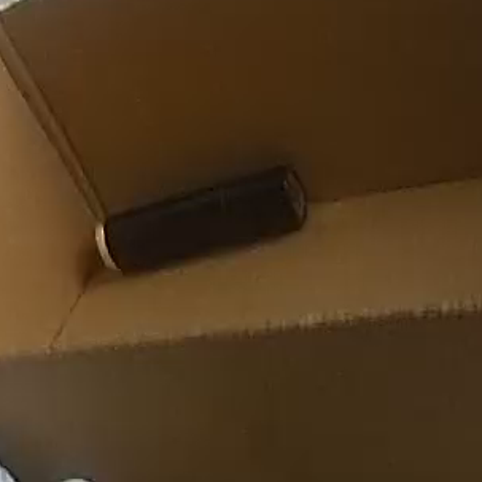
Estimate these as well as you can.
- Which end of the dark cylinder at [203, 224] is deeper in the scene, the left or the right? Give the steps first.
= Ends: right [306, 195]; left [99, 254]
Axis, left to right (right, down, forward): [0.90, -0.25, -0.36]
Result: left
